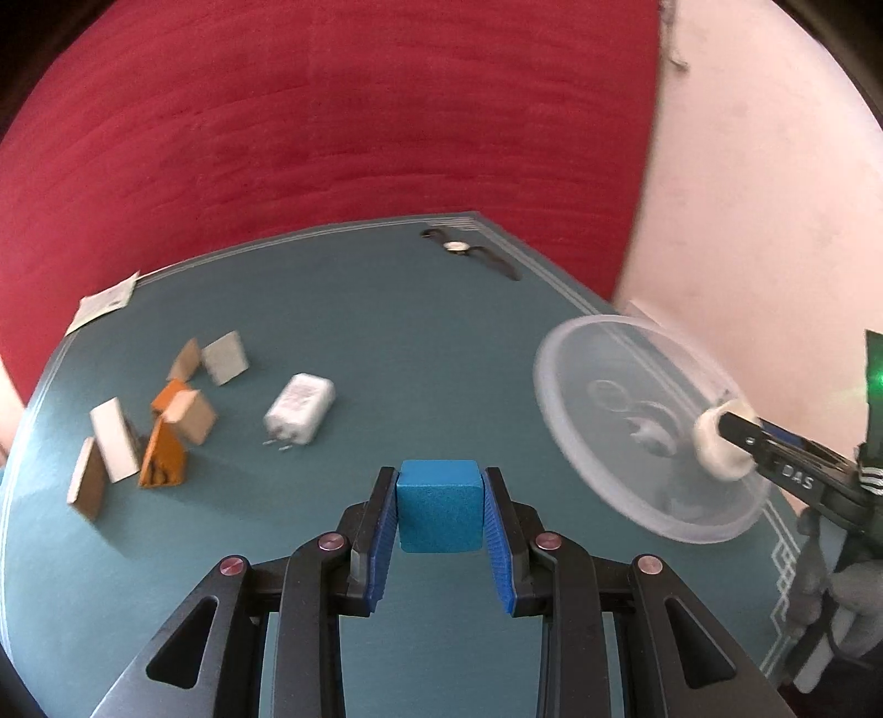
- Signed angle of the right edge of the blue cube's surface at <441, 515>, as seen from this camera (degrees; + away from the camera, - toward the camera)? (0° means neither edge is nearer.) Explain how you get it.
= Normal (right, down, forward): (0.06, 0.20, -0.98)
Result: 4
